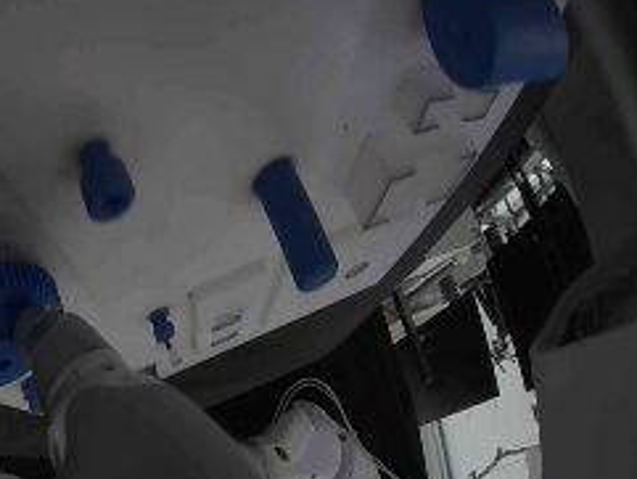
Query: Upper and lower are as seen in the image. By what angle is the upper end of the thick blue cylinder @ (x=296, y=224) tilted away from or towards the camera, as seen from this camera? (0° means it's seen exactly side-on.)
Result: Away from the camera by 20°
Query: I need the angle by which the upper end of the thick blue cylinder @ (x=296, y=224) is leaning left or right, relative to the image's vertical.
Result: Left by 24°
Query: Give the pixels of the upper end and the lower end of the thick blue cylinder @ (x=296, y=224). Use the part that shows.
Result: (x=267, y=165) and (x=322, y=286)
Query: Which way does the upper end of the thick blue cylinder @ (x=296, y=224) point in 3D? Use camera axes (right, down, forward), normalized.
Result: (-0.46, -0.84, 0.29)
